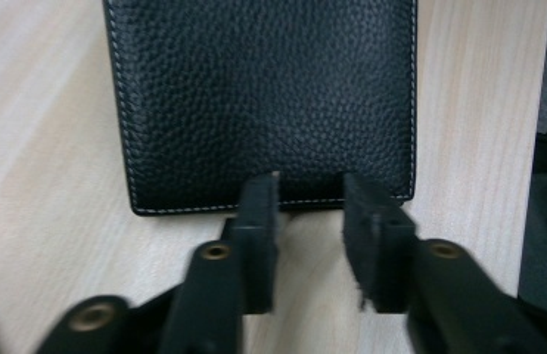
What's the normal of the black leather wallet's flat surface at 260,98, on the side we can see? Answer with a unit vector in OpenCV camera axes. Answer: [0.09, 0.07, -0.99]
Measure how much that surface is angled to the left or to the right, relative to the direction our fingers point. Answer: Right by 7 deg
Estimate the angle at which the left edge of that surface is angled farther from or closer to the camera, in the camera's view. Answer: Closer by 3 deg
